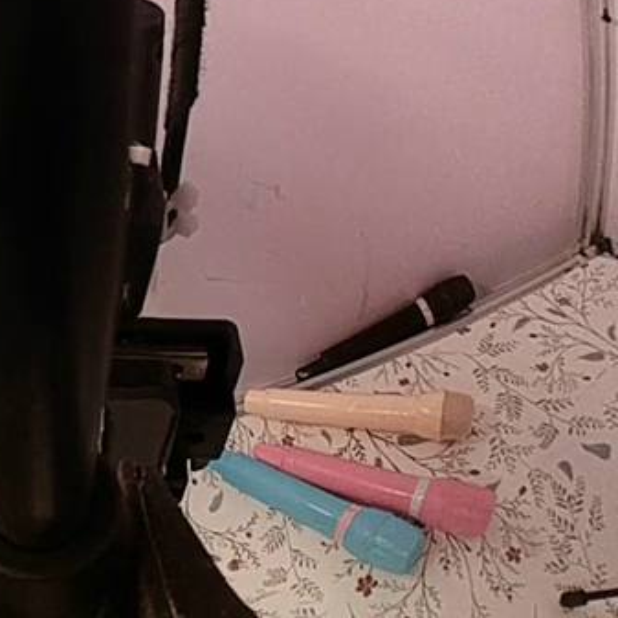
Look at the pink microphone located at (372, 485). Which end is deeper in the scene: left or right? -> left
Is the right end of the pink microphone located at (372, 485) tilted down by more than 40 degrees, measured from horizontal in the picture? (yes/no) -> no
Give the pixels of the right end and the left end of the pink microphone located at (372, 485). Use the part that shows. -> (490, 517) and (255, 449)
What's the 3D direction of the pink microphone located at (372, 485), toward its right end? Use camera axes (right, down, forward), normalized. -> [0.89, 0.16, -0.42]
